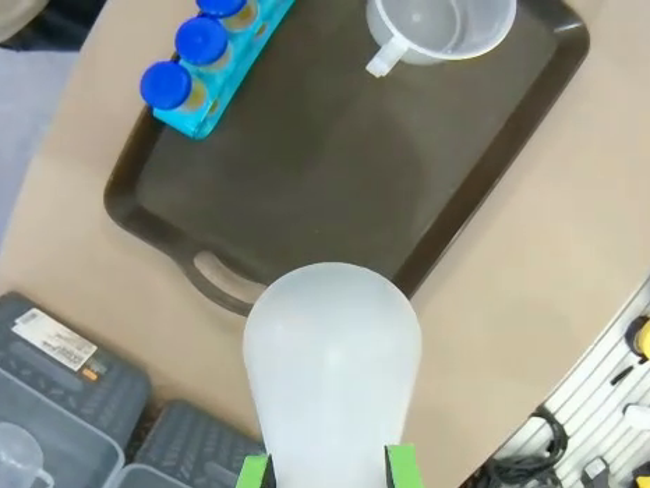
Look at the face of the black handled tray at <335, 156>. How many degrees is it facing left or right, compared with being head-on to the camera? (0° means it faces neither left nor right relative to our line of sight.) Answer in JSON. {"direction": "right", "degrees": 1}
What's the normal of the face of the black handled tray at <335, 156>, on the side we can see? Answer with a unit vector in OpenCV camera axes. x=0.00, y=0.28, z=-0.96
